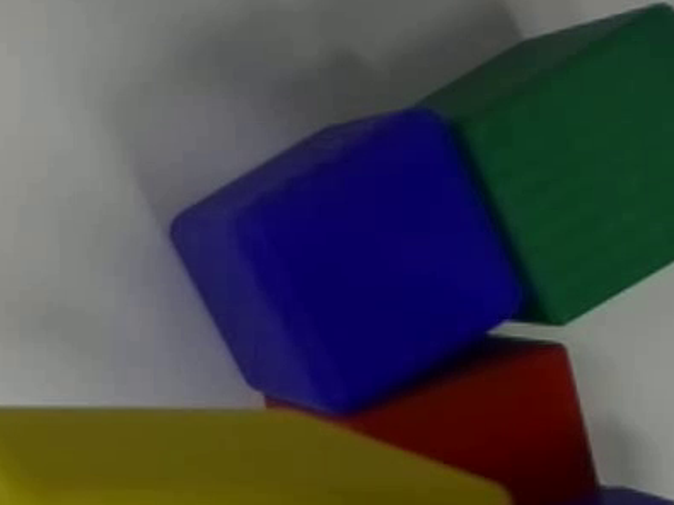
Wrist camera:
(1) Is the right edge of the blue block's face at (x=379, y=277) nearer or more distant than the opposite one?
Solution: More distant
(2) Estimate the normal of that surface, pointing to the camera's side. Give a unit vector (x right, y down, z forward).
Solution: [0.43, 0.01, -0.90]
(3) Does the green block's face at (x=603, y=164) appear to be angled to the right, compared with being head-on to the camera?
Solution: Yes
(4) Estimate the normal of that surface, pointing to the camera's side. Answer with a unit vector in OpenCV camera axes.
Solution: [0.43, 0.01, -0.90]
